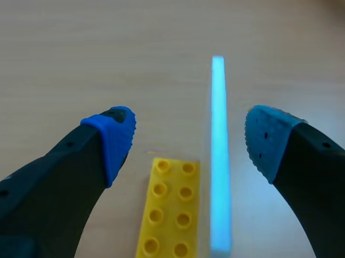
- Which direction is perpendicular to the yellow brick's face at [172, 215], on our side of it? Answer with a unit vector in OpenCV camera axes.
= (-0.01, -0.57, -0.82)
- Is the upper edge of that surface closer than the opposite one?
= nope
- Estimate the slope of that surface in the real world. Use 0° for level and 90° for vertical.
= 2°
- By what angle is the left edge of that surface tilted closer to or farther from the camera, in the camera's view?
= 0°
